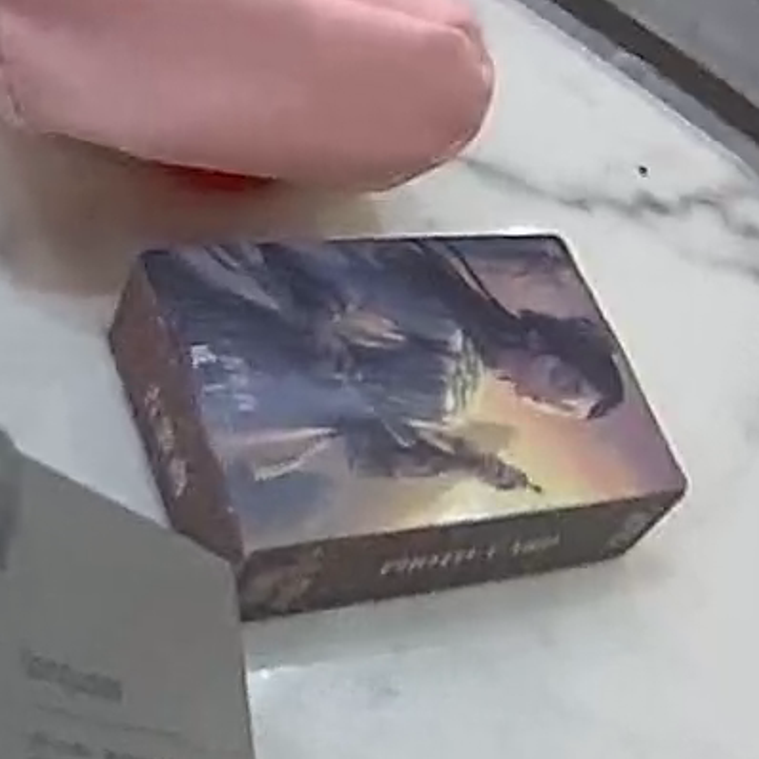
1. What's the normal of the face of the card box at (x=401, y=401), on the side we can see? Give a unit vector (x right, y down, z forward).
[0.38, -0.57, -0.73]
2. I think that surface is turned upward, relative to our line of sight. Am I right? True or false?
true
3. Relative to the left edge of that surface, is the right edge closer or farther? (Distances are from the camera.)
farther
